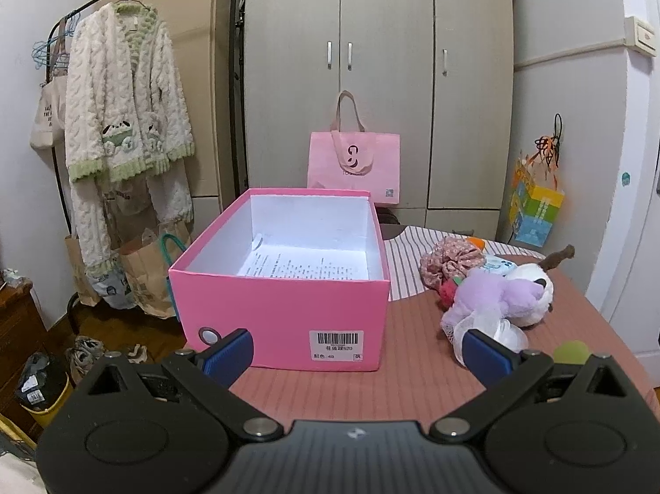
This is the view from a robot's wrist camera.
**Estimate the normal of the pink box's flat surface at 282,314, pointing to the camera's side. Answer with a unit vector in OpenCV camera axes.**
x=-0.06, y=0.43, z=-0.90

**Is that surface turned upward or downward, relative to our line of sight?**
Down.

